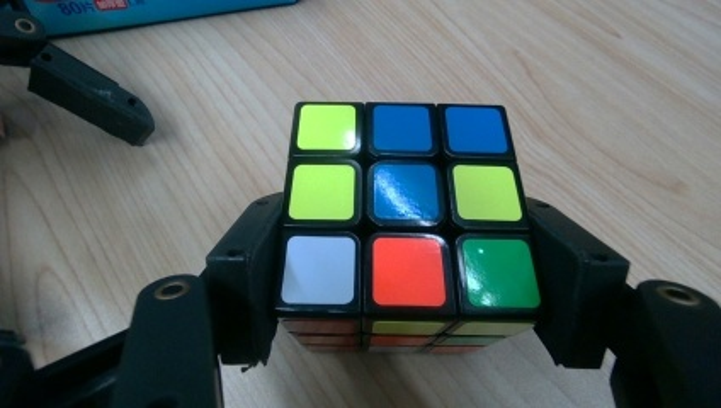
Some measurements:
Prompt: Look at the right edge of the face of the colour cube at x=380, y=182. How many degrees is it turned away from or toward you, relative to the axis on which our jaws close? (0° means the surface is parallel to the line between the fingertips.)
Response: 0 degrees

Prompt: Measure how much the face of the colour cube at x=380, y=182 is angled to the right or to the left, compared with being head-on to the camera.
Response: right by 3 degrees

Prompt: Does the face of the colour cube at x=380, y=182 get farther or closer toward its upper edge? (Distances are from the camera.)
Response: farther

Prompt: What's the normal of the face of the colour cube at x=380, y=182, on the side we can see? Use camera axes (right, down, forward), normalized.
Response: (0.00, -0.44, -0.90)

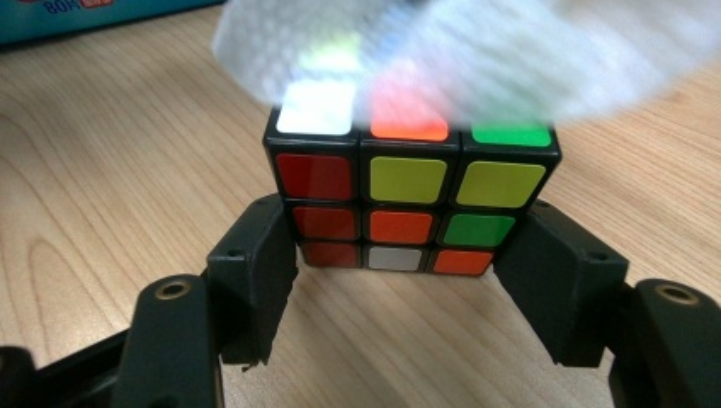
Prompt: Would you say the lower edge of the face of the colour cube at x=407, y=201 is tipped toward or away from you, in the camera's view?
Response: away

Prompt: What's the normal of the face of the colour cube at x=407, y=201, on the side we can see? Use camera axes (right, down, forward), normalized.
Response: (-0.07, 0.81, -0.58)

